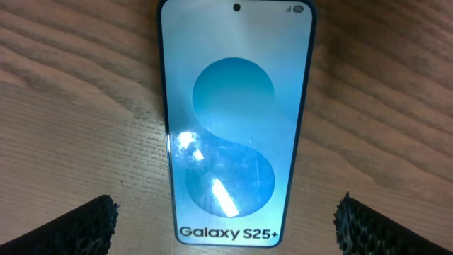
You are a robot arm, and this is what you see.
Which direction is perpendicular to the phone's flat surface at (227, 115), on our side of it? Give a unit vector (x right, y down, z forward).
[-0.02, 0.38, -0.92]
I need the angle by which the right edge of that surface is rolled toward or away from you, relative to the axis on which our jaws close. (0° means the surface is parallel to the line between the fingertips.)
0°
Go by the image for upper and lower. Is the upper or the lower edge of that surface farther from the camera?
lower
